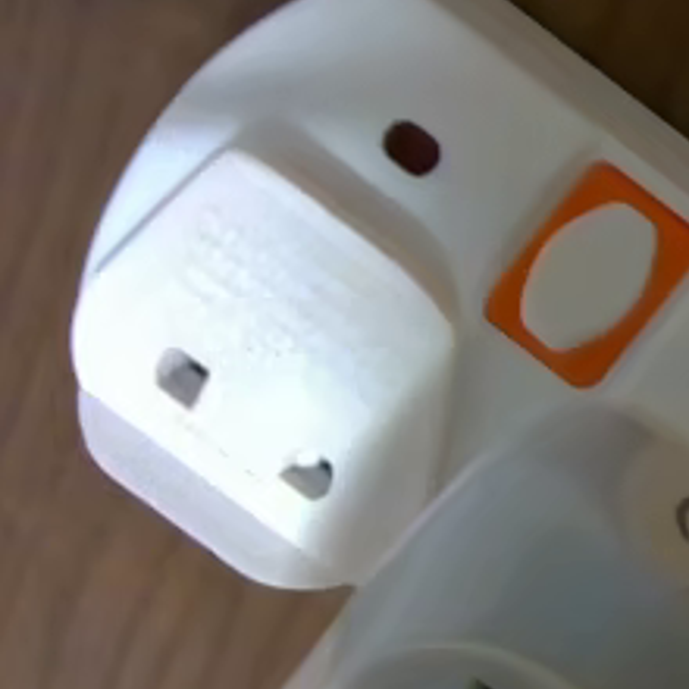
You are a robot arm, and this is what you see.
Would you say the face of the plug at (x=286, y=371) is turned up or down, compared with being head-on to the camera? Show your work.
Normal (right, down, forward): (-0.59, 0.21, -0.78)
Result: Down.

